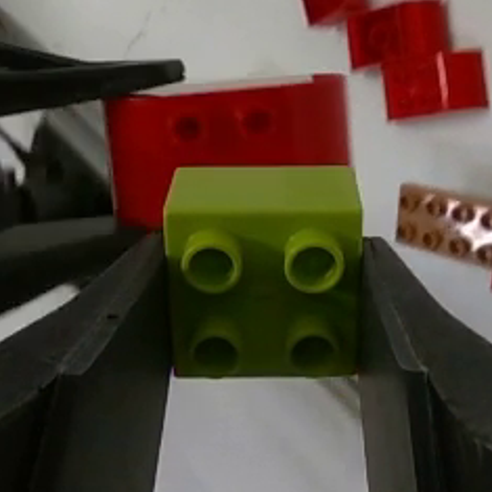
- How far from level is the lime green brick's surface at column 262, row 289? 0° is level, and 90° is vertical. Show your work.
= Normal (right, down, forward): (-0.07, 0.37, -0.93)
Up: (-0.74, 0.13, -0.66)
Result: 45 degrees
